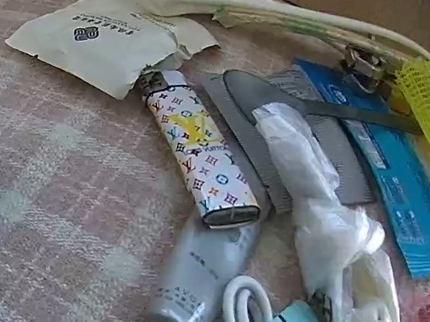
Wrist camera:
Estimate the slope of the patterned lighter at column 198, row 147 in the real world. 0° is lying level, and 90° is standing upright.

10°

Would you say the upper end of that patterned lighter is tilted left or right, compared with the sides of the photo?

Left

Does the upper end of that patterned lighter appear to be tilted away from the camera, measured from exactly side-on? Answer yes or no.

Yes

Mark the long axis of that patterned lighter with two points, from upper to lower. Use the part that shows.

column 152, row 70 and column 235, row 229

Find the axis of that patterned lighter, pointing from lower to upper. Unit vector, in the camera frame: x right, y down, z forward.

[-0.33, -0.67, 0.66]

